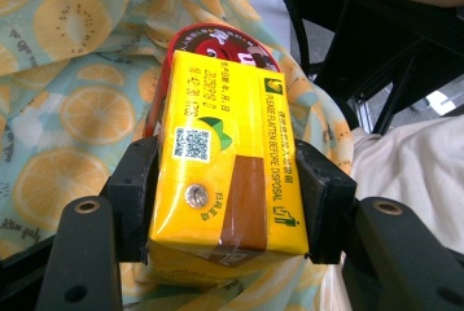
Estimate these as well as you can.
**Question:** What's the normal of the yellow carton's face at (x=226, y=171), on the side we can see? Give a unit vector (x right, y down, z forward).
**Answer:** x=0.30, y=-0.47, z=-0.83

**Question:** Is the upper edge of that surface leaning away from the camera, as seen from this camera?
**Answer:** yes

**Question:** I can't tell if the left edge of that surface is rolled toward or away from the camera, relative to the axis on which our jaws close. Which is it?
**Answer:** toward

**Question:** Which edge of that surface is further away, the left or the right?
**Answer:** right

